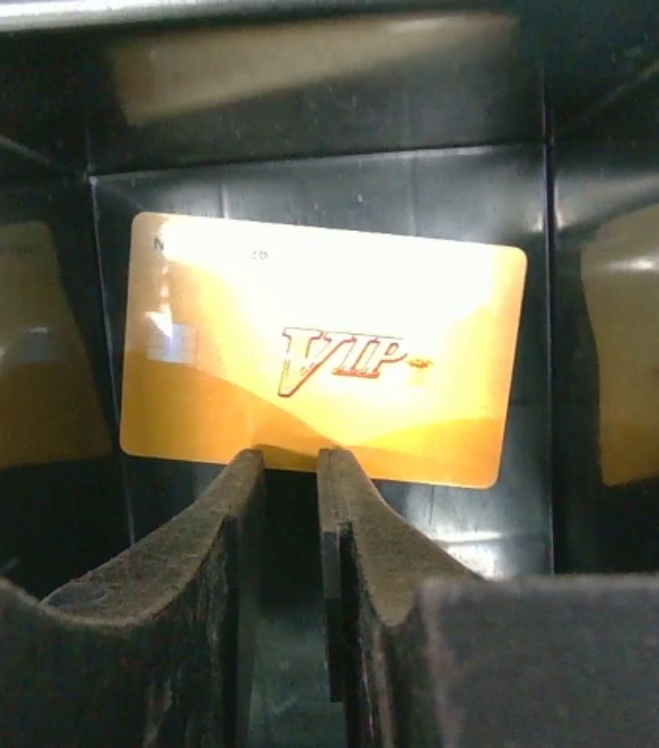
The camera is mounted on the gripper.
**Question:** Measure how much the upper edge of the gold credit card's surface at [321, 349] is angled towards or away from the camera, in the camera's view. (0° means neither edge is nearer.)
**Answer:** 6° towards

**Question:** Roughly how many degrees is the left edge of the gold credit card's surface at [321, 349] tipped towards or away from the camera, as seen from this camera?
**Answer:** 1° away

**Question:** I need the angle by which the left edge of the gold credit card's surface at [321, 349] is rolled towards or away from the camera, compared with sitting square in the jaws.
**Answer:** 1° away

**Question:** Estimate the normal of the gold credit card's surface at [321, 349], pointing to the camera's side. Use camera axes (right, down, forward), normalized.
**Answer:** x=-0.01, y=0.14, z=-0.99

